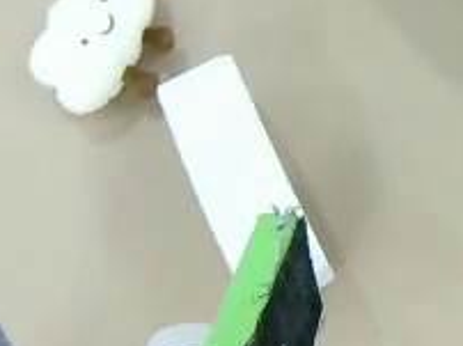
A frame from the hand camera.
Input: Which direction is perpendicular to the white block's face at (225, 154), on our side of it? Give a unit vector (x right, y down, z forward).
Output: [-0.17, -0.28, -0.94]
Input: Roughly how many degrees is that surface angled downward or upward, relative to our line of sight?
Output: 18 deg up
